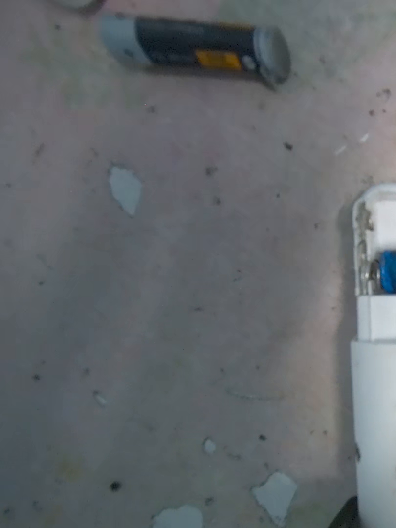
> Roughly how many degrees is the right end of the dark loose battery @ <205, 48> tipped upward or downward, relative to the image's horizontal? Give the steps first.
Ends: right <290, 57>; left <98, 35>
Result: 6° down
